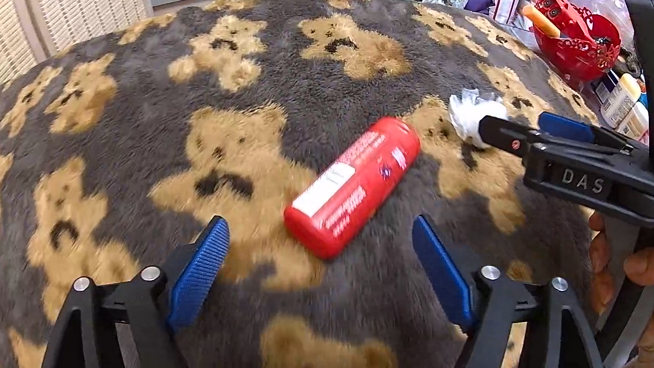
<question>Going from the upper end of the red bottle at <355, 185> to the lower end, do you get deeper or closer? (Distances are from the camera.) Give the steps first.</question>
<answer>Ends: lower <301, 245>; upper <407, 123>
Axis, upper to lower (right, down, forward): (-0.62, 0.65, -0.44)
Result: Closer.</answer>
